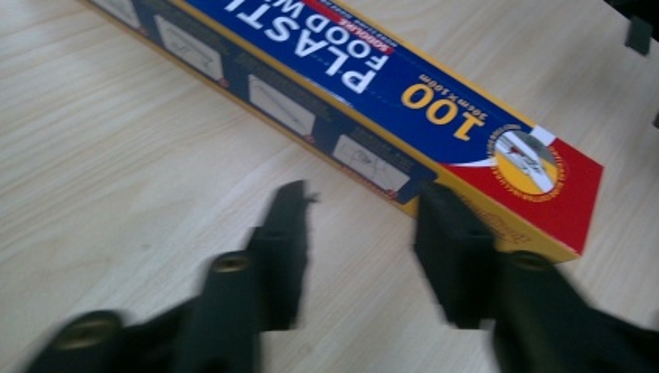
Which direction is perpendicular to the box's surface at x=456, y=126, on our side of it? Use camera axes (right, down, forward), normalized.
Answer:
(0.20, -0.34, -0.92)
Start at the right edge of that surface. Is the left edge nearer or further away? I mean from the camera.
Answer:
Nearer
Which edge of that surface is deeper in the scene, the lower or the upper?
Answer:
Upper
